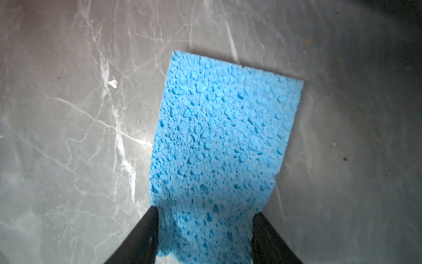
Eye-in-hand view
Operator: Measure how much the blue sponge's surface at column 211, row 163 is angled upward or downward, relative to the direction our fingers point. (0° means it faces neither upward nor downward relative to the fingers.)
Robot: upward by 25°
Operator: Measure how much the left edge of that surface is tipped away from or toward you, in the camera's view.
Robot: away from me by 7°
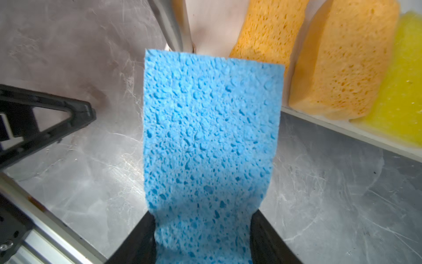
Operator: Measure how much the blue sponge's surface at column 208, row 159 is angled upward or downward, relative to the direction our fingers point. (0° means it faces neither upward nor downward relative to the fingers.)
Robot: upward by 21°
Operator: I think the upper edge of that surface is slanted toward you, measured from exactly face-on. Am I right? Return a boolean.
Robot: true
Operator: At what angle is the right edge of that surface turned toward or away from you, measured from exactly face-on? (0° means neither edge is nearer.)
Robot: away from me by 3°
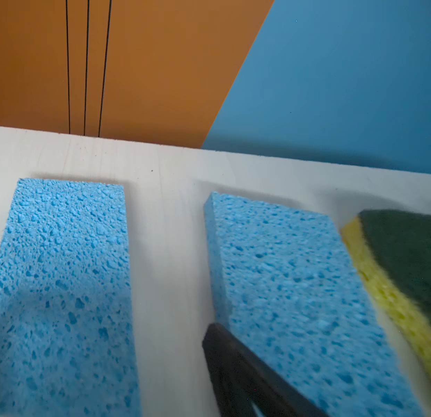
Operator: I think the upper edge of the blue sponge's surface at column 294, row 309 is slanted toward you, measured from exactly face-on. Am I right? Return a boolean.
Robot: false
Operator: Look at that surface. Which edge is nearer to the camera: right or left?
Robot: the left edge
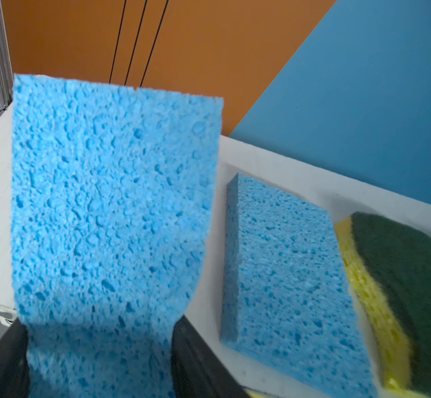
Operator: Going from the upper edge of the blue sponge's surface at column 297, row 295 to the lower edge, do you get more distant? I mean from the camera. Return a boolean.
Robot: false
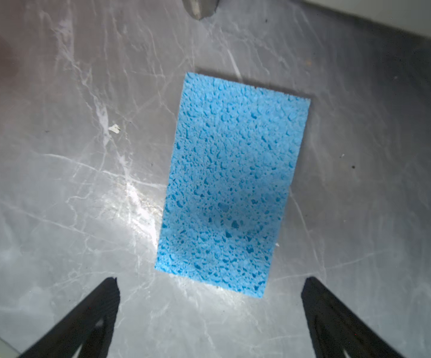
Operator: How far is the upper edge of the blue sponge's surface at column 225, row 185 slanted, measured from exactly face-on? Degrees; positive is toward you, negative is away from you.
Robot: 10
